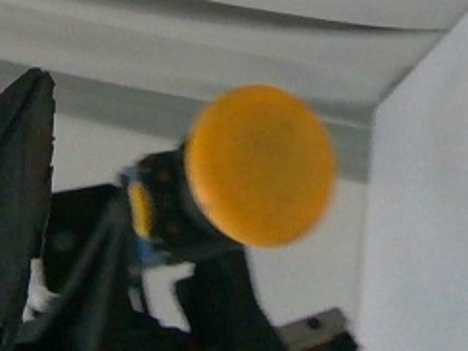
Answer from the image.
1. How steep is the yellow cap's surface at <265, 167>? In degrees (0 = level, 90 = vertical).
89°
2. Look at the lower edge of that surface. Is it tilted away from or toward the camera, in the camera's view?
toward
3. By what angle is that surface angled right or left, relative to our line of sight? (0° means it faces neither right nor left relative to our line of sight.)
12° right
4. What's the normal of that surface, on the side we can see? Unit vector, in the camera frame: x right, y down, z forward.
[0.16, -0.14, -0.98]
